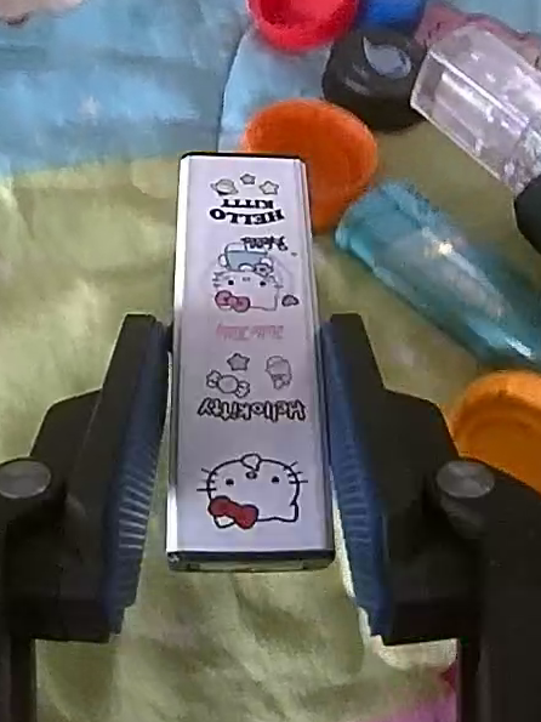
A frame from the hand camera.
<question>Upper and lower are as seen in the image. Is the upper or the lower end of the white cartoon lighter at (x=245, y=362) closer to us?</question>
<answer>the lower end</answer>
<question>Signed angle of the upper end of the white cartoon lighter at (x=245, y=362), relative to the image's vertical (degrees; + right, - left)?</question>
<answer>0</answer>
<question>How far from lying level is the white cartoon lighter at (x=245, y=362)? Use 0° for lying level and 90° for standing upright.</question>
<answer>1 degree</answer>
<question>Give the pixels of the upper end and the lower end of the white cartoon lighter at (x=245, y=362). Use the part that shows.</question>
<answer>(x=244, y=152) and (x=245, y=571)</answer>
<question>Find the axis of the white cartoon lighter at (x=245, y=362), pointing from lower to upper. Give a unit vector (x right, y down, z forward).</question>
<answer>(-0.02, -0.90, 0.44)</answer>
